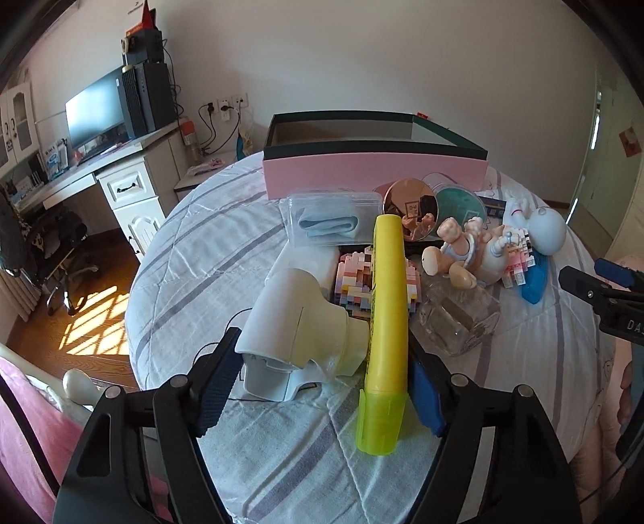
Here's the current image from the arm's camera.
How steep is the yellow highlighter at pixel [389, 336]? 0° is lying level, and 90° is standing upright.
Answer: 16°
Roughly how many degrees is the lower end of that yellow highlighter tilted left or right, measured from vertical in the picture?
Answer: 3° left
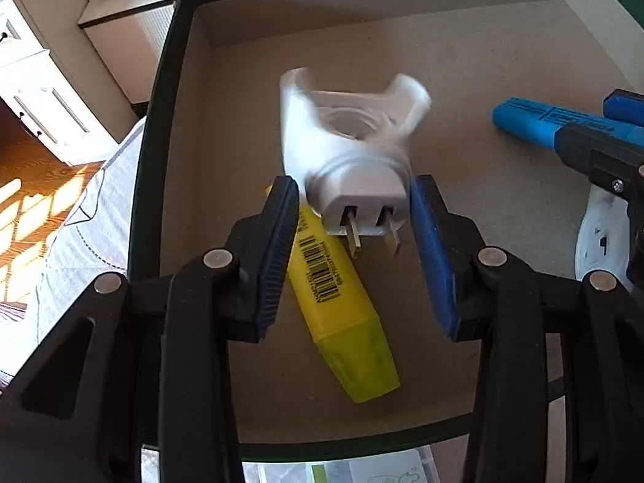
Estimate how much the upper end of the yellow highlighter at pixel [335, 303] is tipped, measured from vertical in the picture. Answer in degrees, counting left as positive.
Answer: 23
